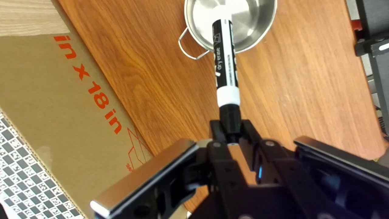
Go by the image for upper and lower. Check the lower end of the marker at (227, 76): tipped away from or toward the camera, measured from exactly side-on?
toward the camera

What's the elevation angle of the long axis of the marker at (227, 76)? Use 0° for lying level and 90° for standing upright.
40 deg

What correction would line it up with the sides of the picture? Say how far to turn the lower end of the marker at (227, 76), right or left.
turn it left by 5 deg

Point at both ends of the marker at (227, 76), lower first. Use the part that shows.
(233, 142) and (220, 5)

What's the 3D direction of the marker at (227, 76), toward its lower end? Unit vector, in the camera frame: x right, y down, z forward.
(0.03, 0.93, -0.36)

